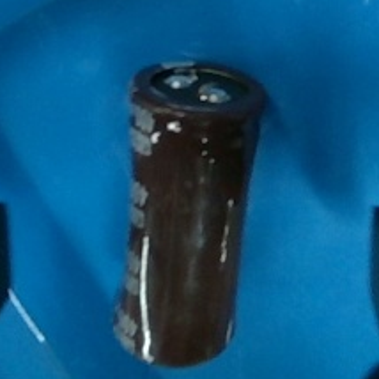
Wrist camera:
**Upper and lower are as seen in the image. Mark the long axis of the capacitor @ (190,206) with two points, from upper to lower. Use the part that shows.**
(203,62) and (176,368)

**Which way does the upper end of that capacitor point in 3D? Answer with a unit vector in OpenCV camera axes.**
x=0.07, y=-0.86, z=-0.50

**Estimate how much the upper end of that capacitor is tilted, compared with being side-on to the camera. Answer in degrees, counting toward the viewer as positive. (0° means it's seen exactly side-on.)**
33

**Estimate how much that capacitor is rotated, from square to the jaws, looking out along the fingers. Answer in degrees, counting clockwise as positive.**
7

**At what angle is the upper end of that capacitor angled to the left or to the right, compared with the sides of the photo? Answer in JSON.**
{"direction": "right", "degrees": 5}

